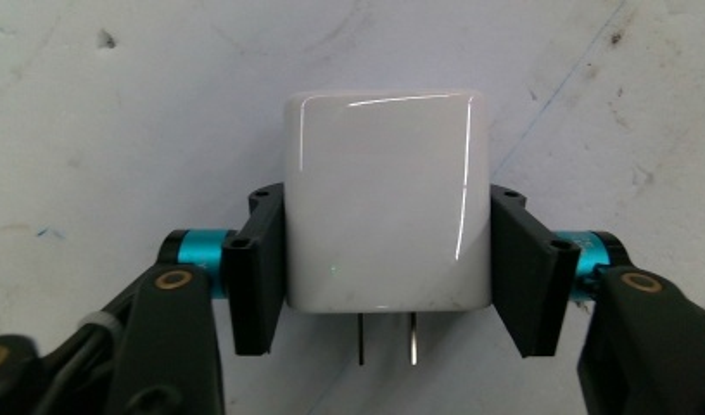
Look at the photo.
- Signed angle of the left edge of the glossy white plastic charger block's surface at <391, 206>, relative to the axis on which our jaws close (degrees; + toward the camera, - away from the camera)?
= -1
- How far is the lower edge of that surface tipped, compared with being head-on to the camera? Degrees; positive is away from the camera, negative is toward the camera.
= 2
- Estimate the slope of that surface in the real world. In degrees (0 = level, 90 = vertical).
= 4 degrees
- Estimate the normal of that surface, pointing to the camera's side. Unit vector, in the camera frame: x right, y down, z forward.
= [-0.01, 0.03, -1.00]
